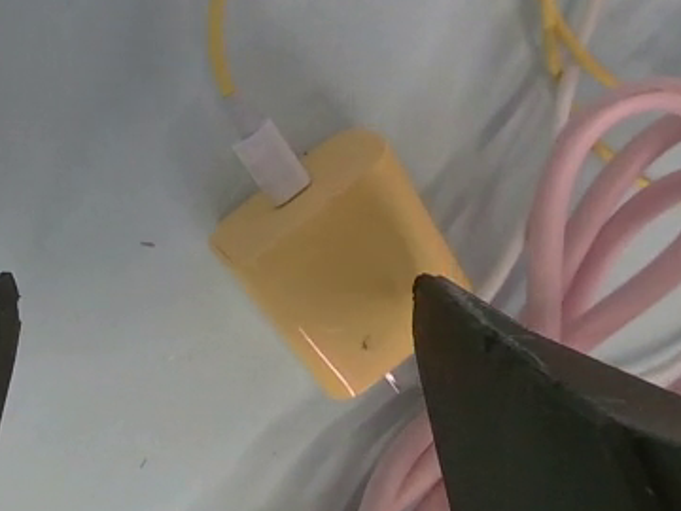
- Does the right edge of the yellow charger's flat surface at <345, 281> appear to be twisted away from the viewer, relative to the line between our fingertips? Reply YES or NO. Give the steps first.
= Normal (right, down, forward): x=0.39, y=0.29, z=-0.87
Line between the fingertips: x=0.99, y=-0.01, z=0.15
Result: YES
